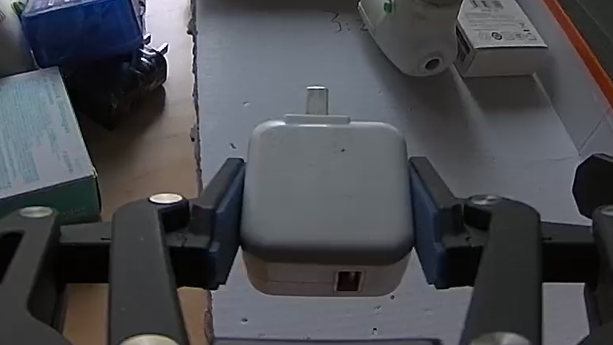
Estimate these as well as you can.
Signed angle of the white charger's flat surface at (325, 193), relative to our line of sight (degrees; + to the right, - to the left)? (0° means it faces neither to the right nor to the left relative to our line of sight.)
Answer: 3
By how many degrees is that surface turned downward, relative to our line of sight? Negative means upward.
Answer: -34
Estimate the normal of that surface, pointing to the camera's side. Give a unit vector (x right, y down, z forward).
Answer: x=0.02, y=-0.58, z=-0.81
